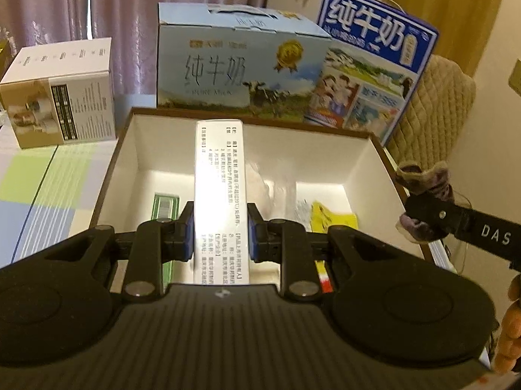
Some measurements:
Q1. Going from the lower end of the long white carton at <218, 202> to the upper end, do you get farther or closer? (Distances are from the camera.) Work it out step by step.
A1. Ends: upper <218, 119>; lower <219, 284>
Axis, lower to upper (right, down, forward): (-0.06, -0.97, 0.23)
Result: farther

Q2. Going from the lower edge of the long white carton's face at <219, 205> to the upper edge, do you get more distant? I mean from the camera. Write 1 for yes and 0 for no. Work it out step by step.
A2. Normal (right, down, forward): (0.12, -0.24, -0.96)
Result: 1

